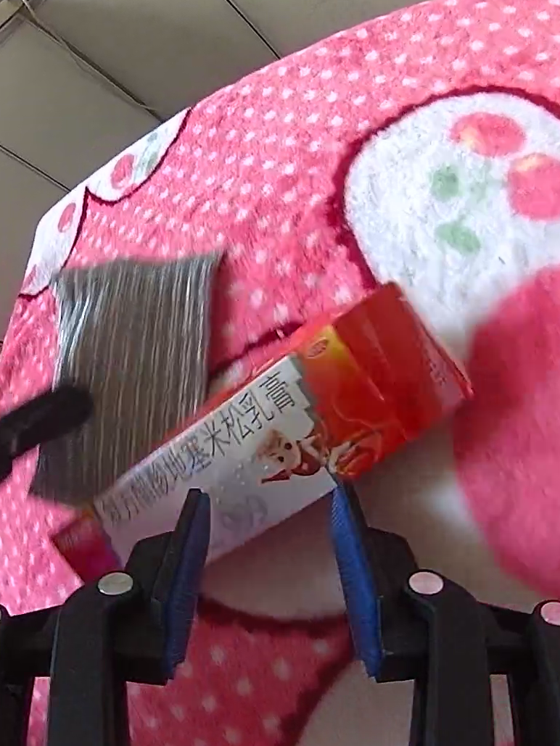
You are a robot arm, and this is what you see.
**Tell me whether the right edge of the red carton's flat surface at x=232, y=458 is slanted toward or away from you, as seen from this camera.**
Toward.

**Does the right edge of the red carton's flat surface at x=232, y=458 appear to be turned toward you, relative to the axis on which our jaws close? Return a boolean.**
True

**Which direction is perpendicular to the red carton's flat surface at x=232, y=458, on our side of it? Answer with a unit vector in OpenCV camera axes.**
[-0.32, -0.01, -0.95]

